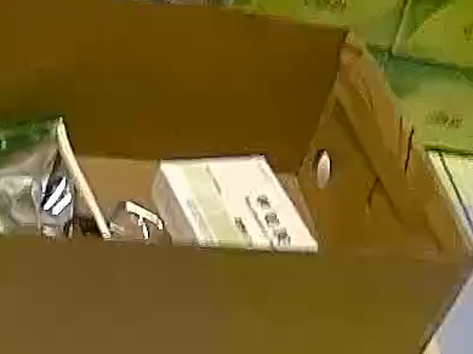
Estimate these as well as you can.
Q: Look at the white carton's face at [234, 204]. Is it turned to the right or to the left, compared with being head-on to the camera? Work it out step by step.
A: Normal (right, down, forward): [0.25, -0.76, -0.60]
Result: right
